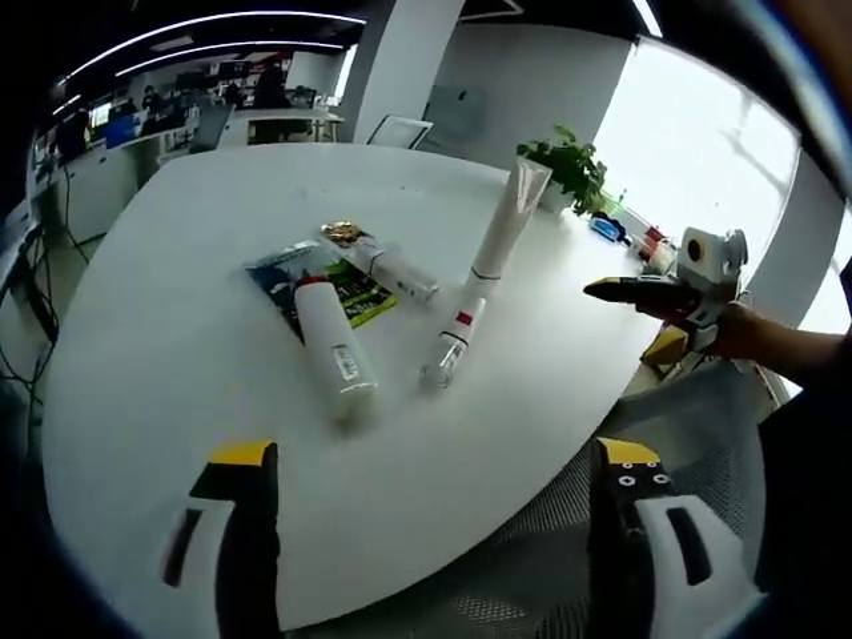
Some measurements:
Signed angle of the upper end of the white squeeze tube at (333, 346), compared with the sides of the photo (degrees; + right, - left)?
-22
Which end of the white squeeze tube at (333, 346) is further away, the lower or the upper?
the upper end
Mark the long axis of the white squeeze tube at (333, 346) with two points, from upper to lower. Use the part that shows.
(308, 277) and (363, 413)
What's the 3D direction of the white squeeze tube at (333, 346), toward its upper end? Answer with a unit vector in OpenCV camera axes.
x=-0.49, y=-0.70, z=0.52
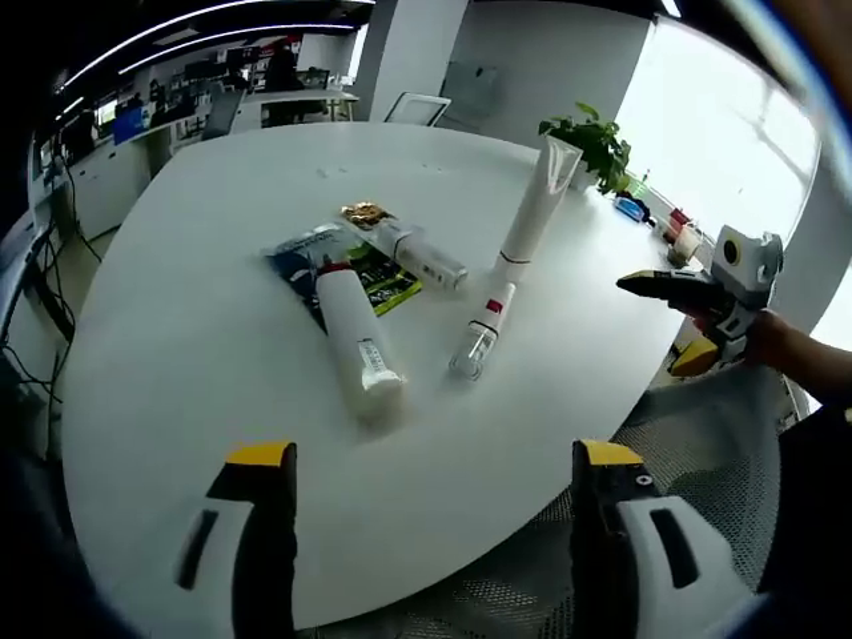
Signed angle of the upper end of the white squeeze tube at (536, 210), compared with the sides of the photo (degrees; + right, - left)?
26
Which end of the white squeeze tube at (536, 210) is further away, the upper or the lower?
the lower end
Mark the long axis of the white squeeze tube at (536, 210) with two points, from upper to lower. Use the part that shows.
(567, 143) and (502, 278)
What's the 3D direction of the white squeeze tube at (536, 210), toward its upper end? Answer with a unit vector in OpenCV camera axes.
x=0.24, y=-0.68, z=-0.69
